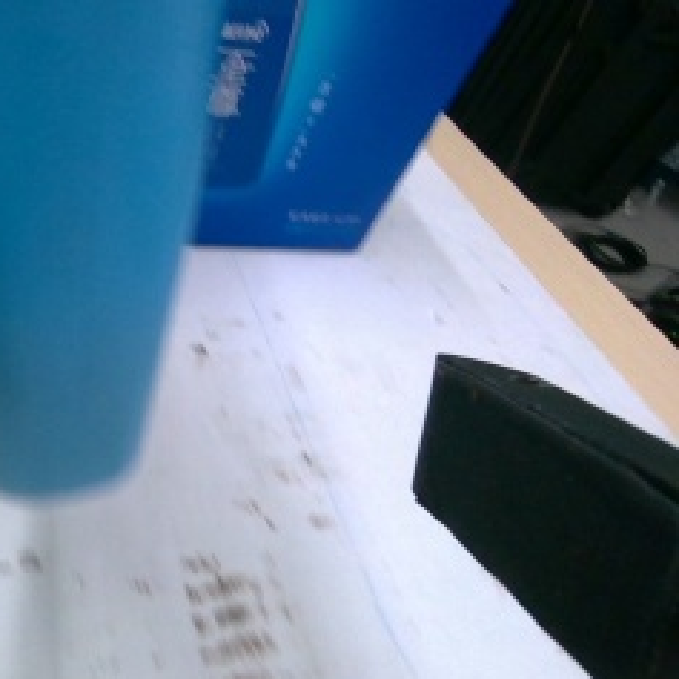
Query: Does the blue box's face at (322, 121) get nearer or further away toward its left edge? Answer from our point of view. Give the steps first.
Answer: Normal (right, down, forward): x=0.34, y=0.75, z=-0.57
Result: nearer
